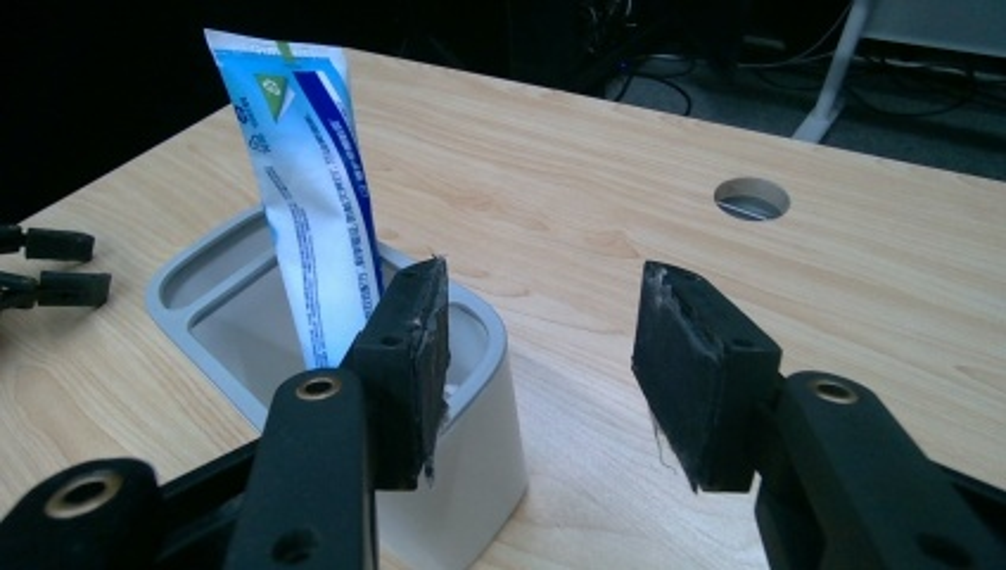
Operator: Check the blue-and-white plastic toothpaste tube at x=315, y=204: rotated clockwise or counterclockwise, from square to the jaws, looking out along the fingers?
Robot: counterclockwise
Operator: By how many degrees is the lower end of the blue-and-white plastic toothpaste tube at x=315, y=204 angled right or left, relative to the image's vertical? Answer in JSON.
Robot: {"direction": "right", "degrees": 12}
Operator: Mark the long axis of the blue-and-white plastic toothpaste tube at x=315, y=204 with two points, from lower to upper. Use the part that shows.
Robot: x=349, y=361 and x=277, y=27
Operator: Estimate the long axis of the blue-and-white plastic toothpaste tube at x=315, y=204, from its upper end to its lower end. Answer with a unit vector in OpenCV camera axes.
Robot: [0.13, 0.96, 0.24]
